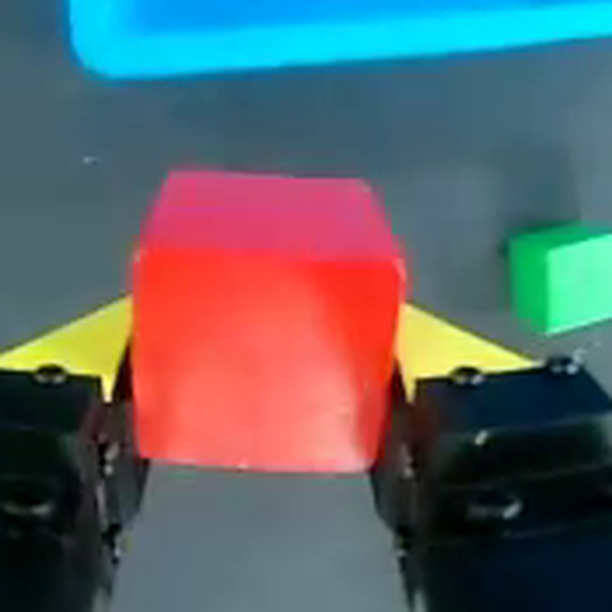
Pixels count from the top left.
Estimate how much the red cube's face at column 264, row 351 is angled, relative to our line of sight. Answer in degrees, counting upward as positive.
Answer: -26
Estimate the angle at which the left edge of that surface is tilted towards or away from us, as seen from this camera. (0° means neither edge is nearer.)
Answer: 0°
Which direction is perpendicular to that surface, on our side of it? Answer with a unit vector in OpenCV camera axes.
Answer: [0.06, 0.38, -0.92]
